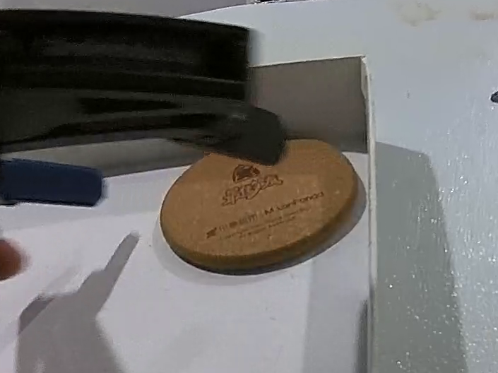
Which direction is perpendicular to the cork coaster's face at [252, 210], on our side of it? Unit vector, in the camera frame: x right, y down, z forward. (-0.23, -0.79, -0.57)
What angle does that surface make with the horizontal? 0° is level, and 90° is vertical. 1 degree
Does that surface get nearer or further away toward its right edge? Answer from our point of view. nearer
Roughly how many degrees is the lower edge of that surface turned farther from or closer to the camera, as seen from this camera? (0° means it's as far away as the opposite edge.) closer by 51 degrees
